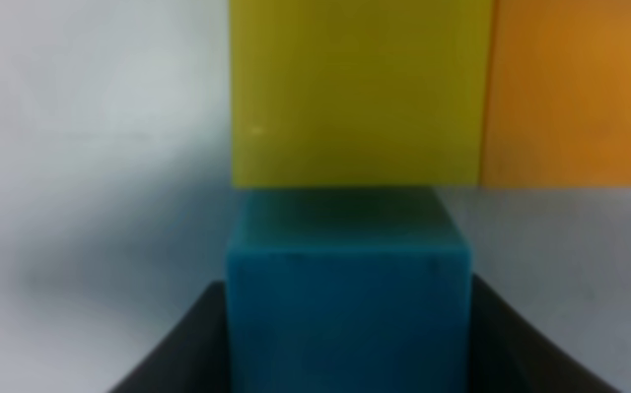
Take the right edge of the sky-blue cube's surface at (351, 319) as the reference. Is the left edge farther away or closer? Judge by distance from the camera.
Closer.

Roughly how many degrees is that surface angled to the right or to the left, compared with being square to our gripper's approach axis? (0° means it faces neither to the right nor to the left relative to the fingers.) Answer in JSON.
{"direction": "right", "degrees": 3}

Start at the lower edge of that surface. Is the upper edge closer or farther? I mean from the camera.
Closer.

